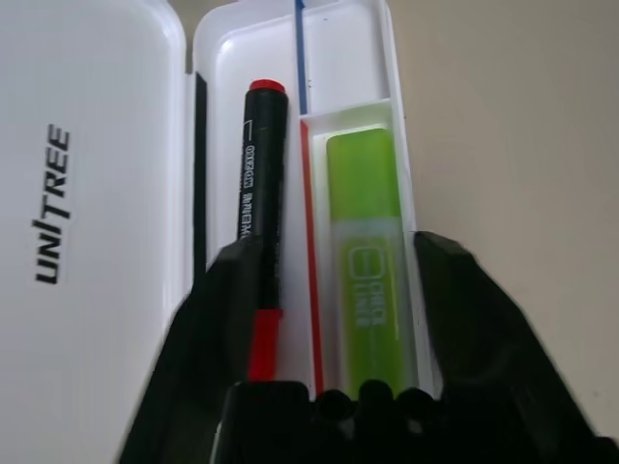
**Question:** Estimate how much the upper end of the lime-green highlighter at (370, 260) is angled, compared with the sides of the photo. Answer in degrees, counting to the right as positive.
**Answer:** -4

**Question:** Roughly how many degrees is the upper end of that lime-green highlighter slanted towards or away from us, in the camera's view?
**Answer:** Away from us by 7°.

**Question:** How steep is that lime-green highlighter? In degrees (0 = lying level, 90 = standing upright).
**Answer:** 1°.

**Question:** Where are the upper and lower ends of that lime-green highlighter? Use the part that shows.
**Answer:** (360, 130) and (380, 396)

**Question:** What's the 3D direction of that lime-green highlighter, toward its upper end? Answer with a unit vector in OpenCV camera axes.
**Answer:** [-0.05, -0.98, 0.19]

